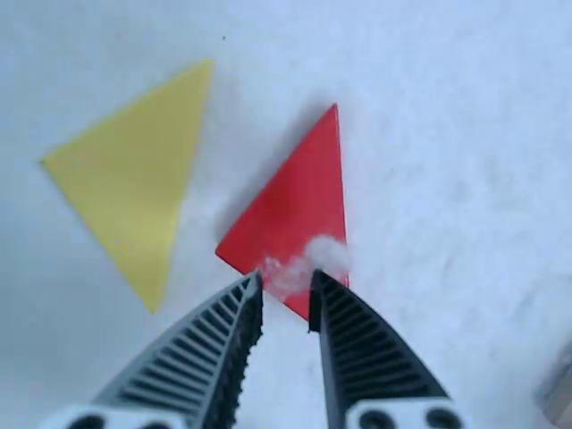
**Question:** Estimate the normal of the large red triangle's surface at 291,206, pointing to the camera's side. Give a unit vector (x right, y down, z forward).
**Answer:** x=-0.04, y=0.30, z=-0.95

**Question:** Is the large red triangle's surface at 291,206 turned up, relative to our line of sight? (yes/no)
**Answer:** no

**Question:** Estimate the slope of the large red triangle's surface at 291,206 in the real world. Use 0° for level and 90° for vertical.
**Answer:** 0 degrees

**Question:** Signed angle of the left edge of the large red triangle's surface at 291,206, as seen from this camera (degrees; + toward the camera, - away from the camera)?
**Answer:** -1

